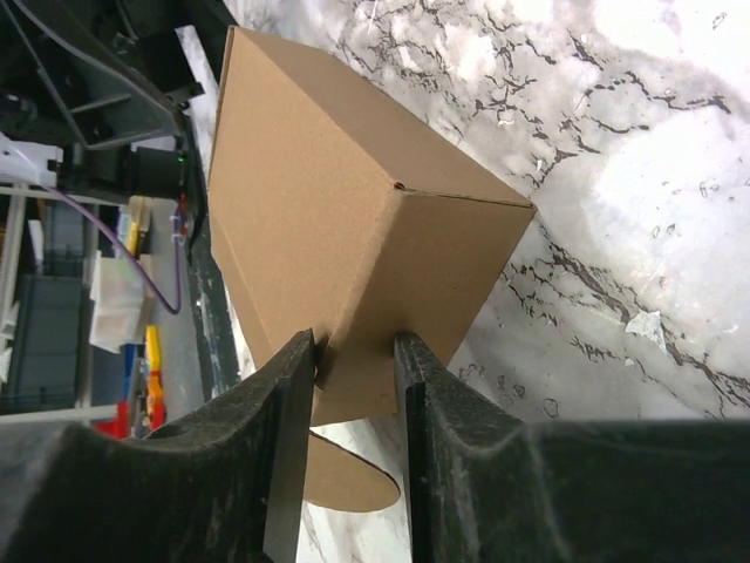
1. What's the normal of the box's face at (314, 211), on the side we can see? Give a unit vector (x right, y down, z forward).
x=-0.84, y=0.00, z=-0.54
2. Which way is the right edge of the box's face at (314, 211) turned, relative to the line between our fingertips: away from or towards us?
towards
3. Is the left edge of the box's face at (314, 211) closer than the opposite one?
nope
